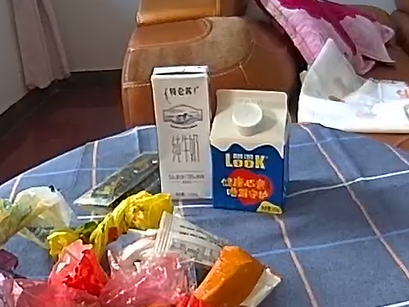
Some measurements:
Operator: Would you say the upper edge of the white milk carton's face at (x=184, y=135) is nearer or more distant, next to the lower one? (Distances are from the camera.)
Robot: nearer
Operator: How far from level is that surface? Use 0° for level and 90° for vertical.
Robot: 87 degrees
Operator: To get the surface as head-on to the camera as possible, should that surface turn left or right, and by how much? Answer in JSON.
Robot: {"turn": "right", "degrees": 5}
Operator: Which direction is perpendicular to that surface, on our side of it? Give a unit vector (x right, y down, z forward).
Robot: x=-0.04, y=0.40, z=-0.92
